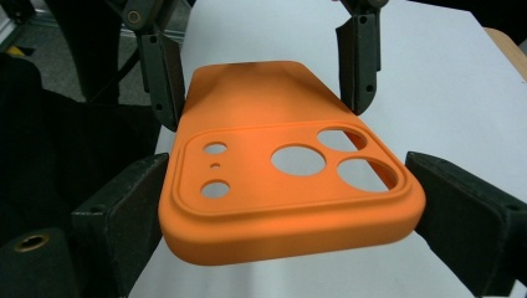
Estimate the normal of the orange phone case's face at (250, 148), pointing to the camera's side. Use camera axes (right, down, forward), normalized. [-0.01, -0.83, -0.56]
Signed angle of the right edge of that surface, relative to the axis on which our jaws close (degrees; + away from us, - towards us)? -1
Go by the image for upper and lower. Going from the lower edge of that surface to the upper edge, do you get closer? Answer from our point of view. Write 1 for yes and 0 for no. 0
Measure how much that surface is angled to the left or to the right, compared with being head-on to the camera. 3° left
